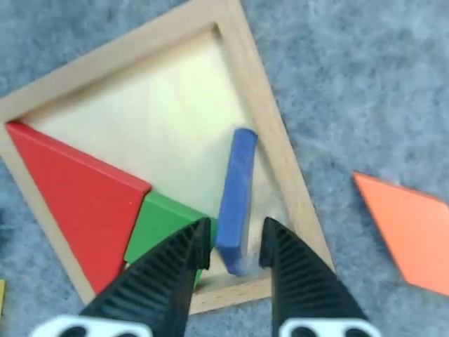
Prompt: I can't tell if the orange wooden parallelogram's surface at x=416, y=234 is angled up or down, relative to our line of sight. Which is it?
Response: down

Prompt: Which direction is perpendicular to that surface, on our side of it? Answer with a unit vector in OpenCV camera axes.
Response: [-0.22, 0.26, -0.94]

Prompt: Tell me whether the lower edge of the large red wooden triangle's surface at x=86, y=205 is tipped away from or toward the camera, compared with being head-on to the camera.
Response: away

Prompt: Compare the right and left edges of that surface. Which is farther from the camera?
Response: left

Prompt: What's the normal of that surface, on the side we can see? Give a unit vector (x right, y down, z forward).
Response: [-0.22, 0.25, -0.94]

